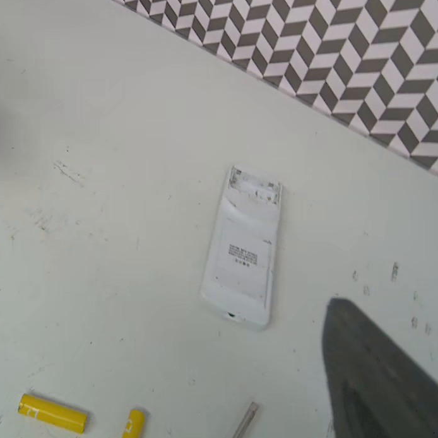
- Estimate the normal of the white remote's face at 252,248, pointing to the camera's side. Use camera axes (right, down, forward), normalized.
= (0.36, -0.56, -0.75)
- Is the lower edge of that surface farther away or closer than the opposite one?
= Closer
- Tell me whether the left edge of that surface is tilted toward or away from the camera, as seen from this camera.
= Toward
